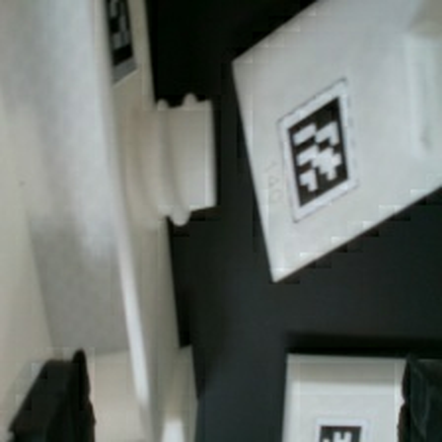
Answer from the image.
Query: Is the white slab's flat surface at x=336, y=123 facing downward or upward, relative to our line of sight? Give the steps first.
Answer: Normal (right, down, forward): (-0.03, 0.37, -0.93)
Result: Down.
